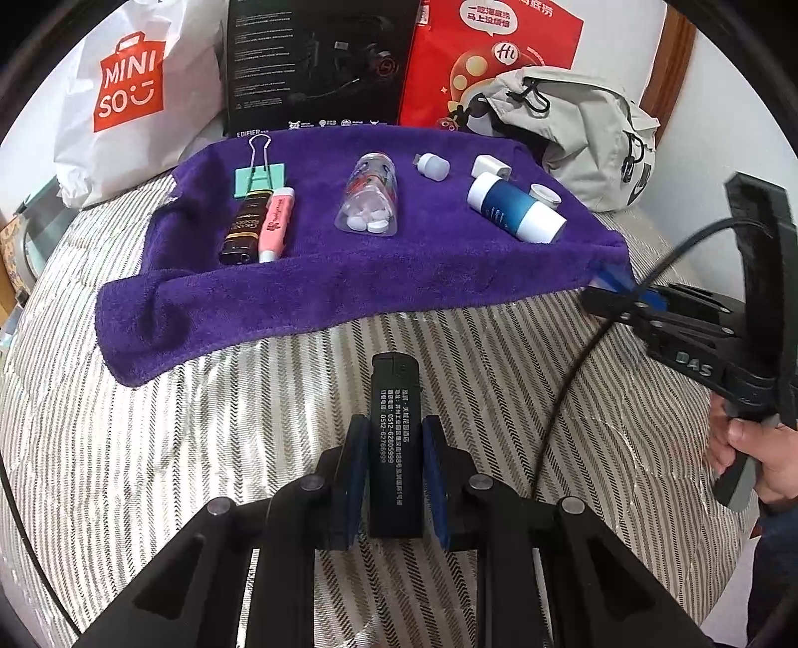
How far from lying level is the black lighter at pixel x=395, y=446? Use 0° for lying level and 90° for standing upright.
4°
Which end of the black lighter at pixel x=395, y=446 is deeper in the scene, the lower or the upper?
upper
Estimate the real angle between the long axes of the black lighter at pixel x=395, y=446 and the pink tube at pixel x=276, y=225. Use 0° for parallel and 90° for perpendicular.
8°
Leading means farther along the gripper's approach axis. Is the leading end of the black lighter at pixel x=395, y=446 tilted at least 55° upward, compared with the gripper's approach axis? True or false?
false
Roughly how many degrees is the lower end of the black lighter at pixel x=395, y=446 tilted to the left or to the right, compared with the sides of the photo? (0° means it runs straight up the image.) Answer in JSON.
{"direction": "none", "degrees": 0}
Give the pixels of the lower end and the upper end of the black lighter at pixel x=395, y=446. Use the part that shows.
x=395, y=538 and x=395, y=352
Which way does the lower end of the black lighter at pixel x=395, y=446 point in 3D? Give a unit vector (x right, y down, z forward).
(0.01, 0.83, -0.55)
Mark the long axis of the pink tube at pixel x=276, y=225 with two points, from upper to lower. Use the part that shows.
x=285, y=186 and x=267, y=264
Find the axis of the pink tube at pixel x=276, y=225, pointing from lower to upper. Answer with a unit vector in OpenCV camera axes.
(-0.14, -0.82, 0.56)
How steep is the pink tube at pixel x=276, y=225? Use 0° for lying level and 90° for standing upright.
2°
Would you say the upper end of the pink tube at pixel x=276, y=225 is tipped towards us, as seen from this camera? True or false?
false
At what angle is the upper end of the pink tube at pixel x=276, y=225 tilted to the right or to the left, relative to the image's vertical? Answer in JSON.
{"direction": "right", "degrees": 13}
